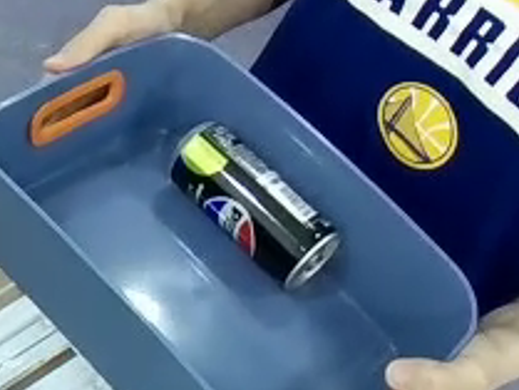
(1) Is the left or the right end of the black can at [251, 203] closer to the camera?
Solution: right
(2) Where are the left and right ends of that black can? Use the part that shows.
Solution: [183, 138] and [318, 270]
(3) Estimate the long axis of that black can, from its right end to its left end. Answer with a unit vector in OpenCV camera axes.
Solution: (-0.68, -0.66, 0.31)
